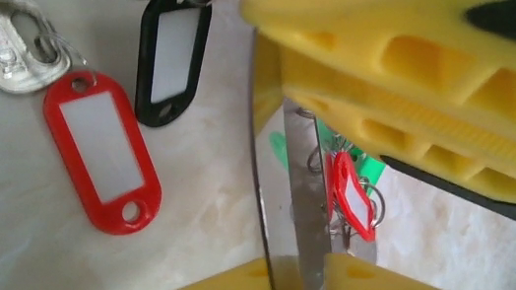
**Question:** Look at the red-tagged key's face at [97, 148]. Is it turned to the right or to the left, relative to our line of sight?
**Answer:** to the right

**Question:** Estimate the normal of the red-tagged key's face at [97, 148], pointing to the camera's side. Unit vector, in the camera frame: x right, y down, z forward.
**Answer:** x=0.72, y=-0.08, z=-0.68

